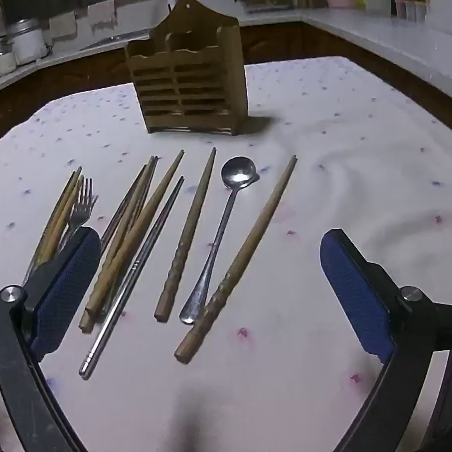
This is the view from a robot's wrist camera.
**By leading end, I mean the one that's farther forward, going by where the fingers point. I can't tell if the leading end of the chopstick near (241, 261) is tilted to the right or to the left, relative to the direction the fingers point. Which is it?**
Right.

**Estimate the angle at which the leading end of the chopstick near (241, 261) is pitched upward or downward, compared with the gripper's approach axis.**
Up by 17 degrees.

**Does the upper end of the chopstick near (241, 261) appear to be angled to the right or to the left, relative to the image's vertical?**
Right.

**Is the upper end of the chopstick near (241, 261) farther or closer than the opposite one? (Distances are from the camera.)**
Farther.

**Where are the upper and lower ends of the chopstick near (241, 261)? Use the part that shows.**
(295, 155) and (179, 361)

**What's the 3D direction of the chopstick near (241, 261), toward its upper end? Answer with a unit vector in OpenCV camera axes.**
x=0.42, y=-0.65, z=0.63

